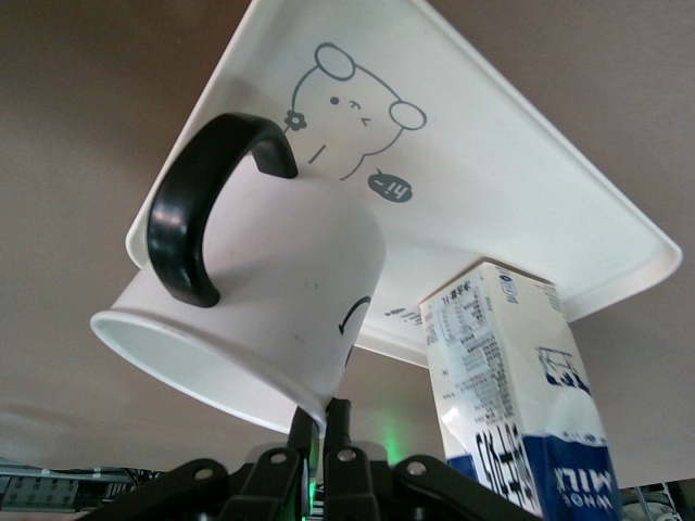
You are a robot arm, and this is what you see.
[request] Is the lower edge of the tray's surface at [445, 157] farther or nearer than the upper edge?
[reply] Farther
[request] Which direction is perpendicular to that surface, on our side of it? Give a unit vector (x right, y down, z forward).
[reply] x=0.02, y=0.79, z=-0.61
